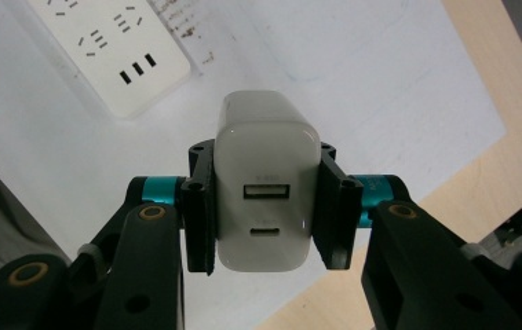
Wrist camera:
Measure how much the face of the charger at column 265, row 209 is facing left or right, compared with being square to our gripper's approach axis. 1° right.
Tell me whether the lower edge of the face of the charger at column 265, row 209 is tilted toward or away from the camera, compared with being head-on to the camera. Away.
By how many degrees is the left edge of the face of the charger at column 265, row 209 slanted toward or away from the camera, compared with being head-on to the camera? 8° toward.
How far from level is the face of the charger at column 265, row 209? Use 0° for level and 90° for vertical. 15°.
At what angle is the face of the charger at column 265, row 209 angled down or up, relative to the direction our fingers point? 0°.
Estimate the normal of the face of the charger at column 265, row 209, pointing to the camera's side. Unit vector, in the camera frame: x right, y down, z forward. x=0.11, y=0.31, z=-0.94
